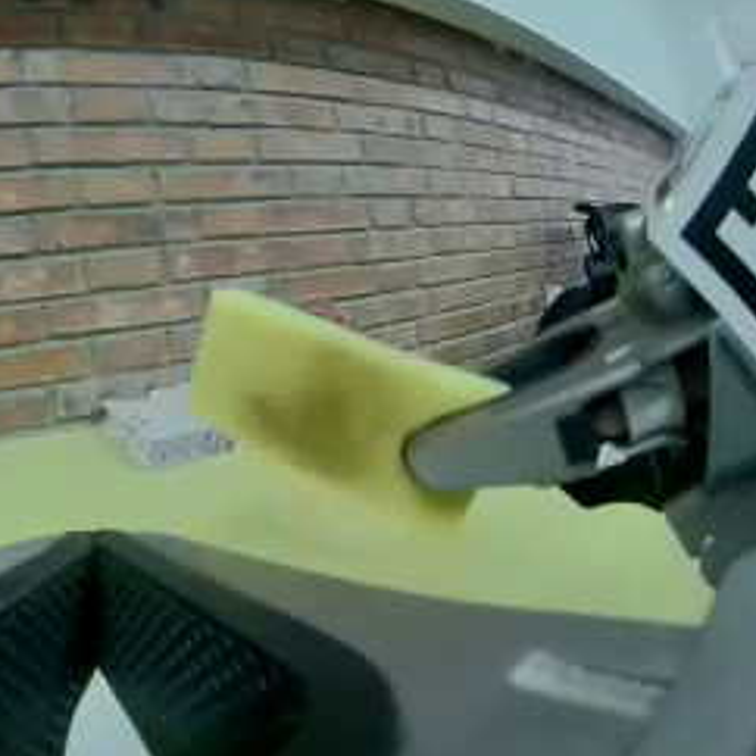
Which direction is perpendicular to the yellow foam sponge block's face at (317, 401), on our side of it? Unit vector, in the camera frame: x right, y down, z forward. [-0.12, 0.19, -0.98]
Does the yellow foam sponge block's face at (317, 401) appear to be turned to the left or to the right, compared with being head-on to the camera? left
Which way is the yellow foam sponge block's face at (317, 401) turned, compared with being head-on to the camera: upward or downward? down
